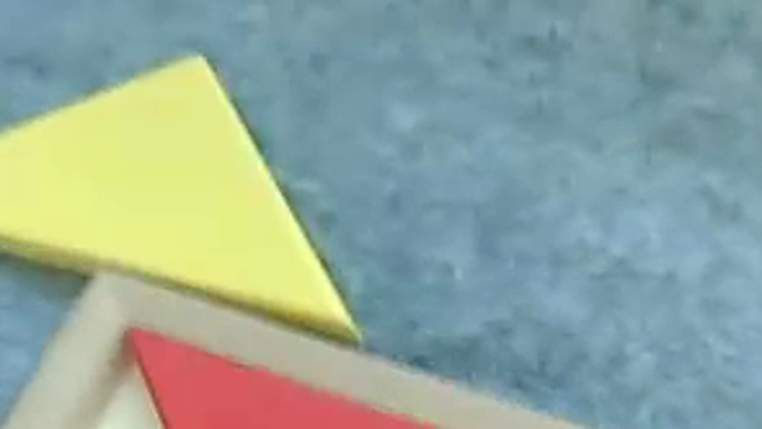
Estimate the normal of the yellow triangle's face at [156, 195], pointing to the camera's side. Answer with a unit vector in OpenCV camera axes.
(-0.24, -0.54, -0.81)
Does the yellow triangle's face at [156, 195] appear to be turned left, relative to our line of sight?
yes
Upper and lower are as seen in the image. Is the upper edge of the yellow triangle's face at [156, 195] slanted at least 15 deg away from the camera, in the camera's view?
yes
